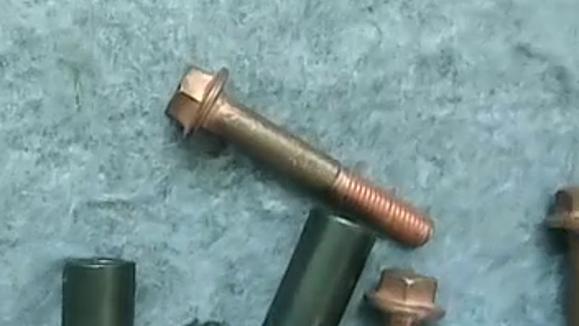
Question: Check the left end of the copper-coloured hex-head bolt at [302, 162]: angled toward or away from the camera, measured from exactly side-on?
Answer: Toward the camera

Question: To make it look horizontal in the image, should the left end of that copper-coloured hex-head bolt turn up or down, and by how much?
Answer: Turn it 30 degrees down

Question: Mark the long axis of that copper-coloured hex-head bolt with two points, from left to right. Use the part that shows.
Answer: [176, 88] and [430, 237]

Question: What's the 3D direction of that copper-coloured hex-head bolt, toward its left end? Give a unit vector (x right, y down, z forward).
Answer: [-0.85, -0.50, -0.18]

